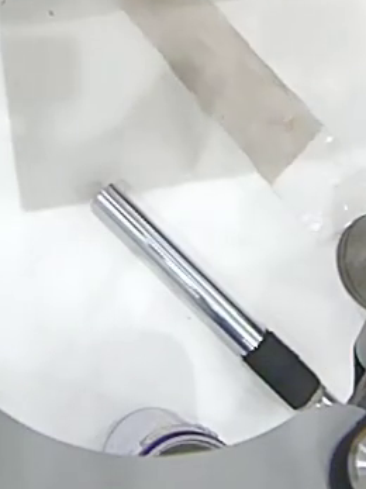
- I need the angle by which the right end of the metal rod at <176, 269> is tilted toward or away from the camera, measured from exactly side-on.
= away by 4°
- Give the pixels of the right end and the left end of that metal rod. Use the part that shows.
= <258, 348> and <98, 194>
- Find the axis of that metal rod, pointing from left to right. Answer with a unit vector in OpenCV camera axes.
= x=0.74, y=0.67, z=0.05
